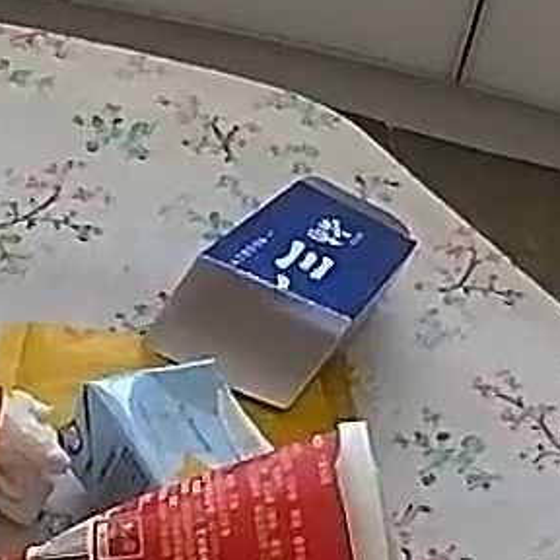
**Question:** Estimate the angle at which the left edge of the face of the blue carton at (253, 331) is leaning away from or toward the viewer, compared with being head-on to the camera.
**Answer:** Away from the viewer by 13 deg

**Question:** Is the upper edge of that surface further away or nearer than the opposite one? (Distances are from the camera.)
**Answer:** Nearer

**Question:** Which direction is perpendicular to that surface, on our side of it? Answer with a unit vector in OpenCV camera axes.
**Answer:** [-0.19, 0.23, -0.95]

